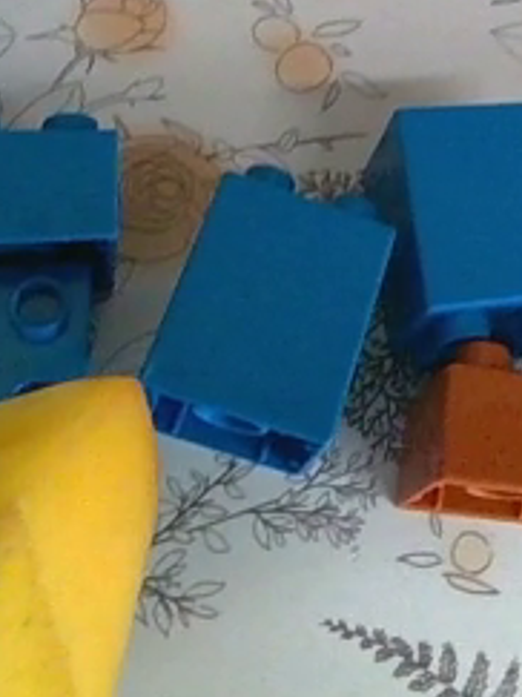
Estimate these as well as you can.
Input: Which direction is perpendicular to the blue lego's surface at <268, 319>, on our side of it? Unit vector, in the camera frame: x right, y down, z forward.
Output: [0.11, -0.24, -0.97]
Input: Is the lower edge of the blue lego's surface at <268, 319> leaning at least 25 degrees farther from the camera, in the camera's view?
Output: No.
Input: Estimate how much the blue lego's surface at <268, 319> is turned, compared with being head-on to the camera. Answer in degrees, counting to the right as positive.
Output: 7
